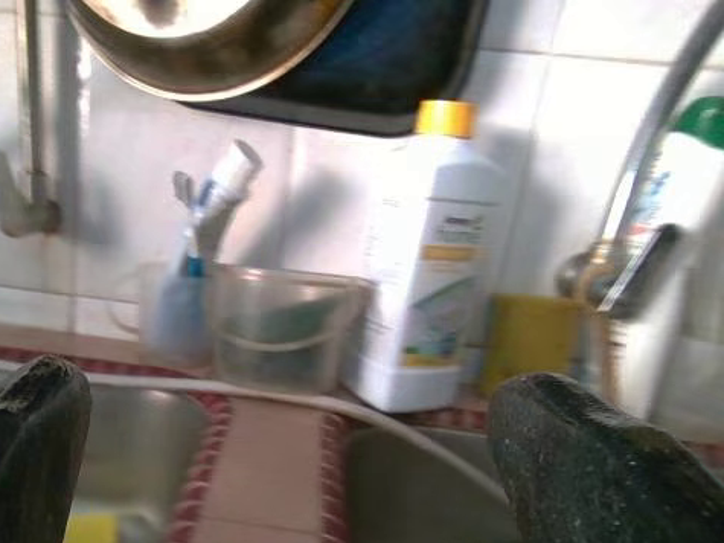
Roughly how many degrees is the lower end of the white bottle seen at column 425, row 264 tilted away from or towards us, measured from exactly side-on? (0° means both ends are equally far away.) away from us by 7 degrees
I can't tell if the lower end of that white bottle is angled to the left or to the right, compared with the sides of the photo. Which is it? to the left
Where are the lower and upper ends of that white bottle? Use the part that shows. column 402, row 414 and column 450, row 101
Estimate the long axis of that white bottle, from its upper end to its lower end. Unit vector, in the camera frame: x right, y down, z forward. x=-0.11, y=0.98, z=0.14
